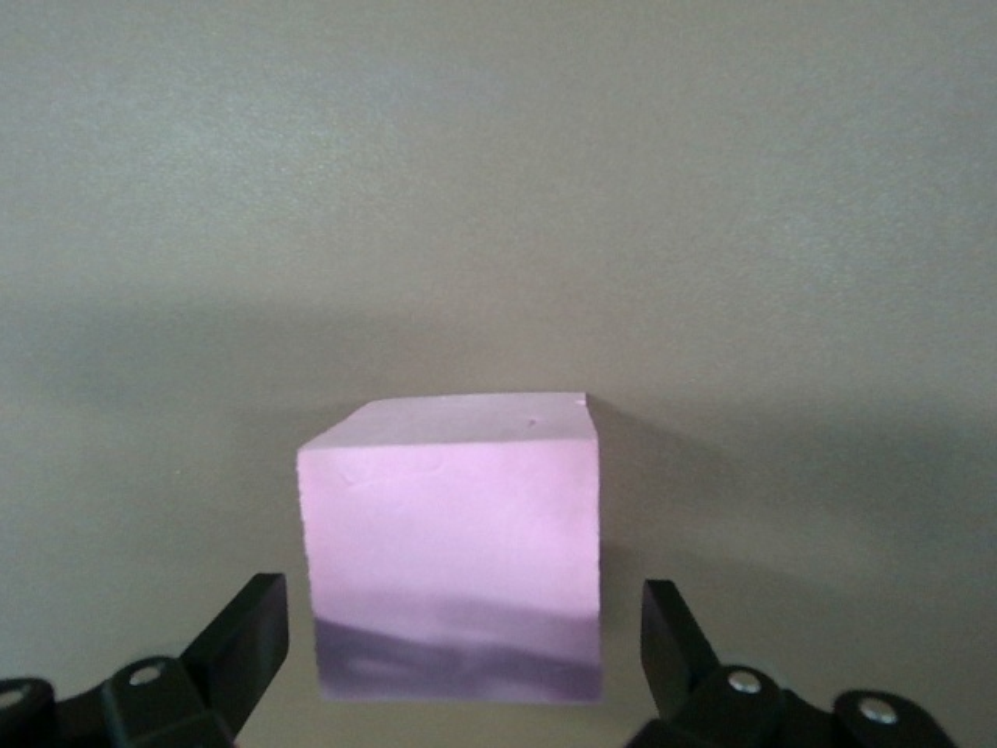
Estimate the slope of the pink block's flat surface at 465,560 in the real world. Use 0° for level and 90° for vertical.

2 degrees

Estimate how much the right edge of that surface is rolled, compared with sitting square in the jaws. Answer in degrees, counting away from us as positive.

-4

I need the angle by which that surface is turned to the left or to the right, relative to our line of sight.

to the left by 8 degrees

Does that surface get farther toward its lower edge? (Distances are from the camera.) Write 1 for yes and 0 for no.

1

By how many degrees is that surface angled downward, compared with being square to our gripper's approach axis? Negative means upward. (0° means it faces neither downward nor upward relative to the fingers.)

1

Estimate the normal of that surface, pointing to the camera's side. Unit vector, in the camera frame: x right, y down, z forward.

x=-0.08, y=0.10, z=-0.99

